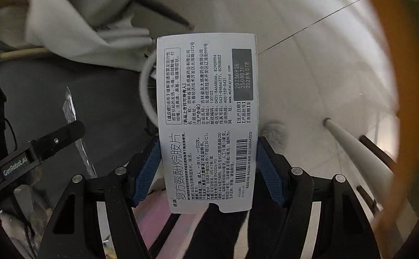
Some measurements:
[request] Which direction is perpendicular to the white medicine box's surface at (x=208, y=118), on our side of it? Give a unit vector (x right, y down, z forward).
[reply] [-0.01, 0.21, -0.98]
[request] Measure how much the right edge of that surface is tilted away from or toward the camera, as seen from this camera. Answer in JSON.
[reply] {"direction": "toward", "degrees": 1}
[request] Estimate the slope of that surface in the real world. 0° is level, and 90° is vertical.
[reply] 16 degrees
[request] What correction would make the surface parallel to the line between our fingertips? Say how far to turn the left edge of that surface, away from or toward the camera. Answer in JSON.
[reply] {"turn": "toward", "degrees": 1}
